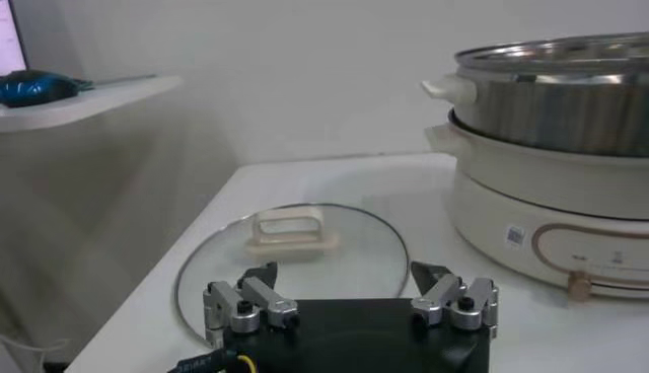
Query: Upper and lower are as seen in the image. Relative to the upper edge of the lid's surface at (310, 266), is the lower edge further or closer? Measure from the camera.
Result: Closer.
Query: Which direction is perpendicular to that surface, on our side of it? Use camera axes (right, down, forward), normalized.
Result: (-0.07, -0.91, -0.41)
